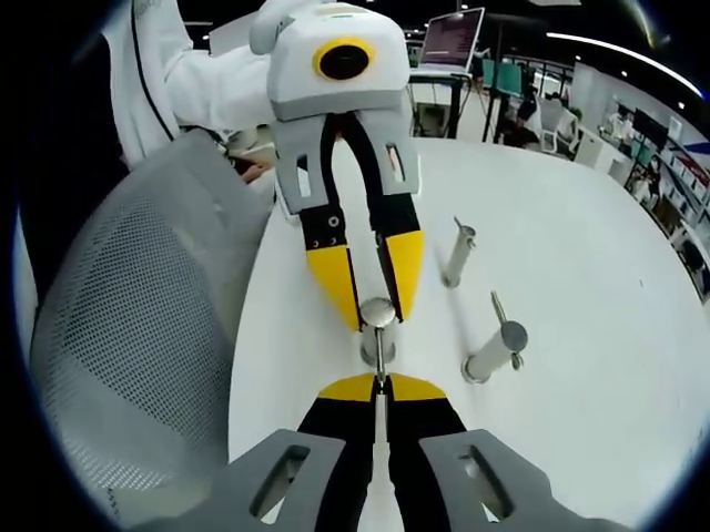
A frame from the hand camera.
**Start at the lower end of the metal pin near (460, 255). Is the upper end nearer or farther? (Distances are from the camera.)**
Nearer

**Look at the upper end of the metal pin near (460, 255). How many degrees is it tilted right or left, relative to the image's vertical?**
Right by 20 degrees

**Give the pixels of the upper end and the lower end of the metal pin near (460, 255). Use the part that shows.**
(471, 222) and (447, 287)

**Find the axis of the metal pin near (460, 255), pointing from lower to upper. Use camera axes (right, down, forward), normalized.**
x=-0.06, y=-0.67, z=-0.74

